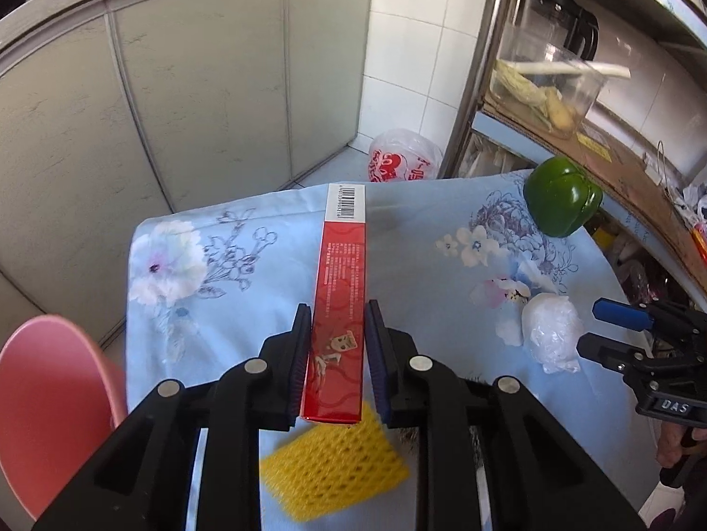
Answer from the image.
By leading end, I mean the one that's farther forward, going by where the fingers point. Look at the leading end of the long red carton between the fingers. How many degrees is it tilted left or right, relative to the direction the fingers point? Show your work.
Ends: upper (x=345, y=183); lower (x=333, y=423)
Axis, lower to upper (right, down, forward): (0.01, -0.81, 0.59)
Fingers: (-0.06, -0.35, 0.93)
Result: 3° right.
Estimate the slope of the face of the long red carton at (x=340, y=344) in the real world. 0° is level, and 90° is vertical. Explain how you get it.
Normal (right, down, forward): (-0.05, -0.59, -0.81)
Up: (0.13, -0.50, -0.86)
Result: 12°.
